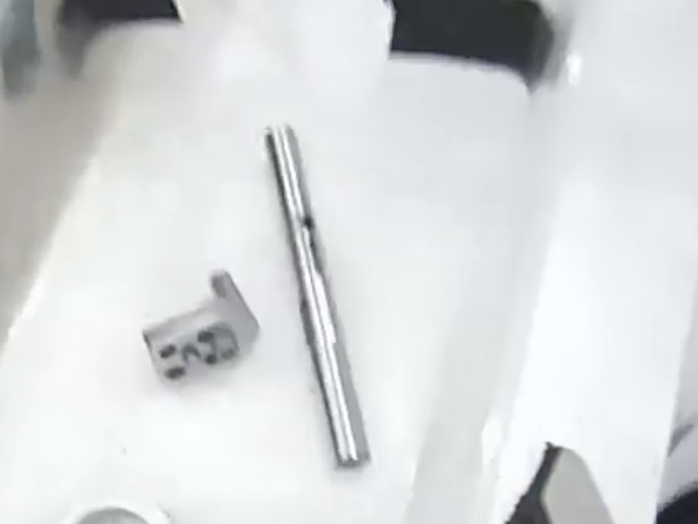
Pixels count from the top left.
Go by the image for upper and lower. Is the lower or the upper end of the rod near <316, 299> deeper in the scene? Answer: Upper.
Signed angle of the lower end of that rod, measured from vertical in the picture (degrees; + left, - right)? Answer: -13
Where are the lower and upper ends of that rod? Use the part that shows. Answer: <354, 467> and <277, 126>
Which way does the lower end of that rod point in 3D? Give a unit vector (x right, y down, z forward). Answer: x=0.22, y=0.84, z=-0.50
